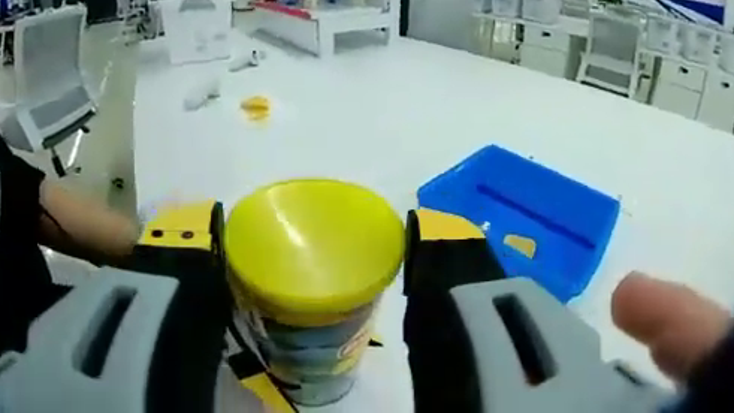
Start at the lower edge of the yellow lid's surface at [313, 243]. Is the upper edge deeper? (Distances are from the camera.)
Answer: yes
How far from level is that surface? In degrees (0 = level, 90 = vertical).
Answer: 7 degrees
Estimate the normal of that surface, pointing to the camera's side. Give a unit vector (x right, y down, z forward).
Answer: x=0.12, y=-0.66, z=-0.74
